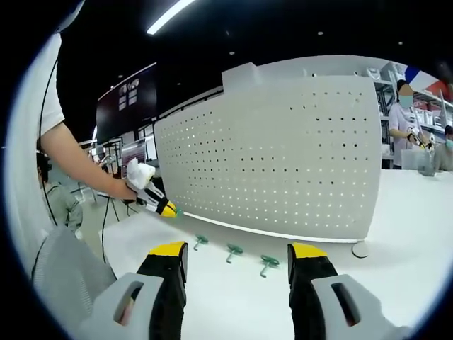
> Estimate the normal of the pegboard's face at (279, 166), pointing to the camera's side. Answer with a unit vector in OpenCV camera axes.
[-0.56, 0.23, -0.80]
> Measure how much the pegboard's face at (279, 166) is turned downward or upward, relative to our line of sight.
down by 12 degrees
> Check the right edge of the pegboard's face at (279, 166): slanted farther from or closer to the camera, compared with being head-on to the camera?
closer
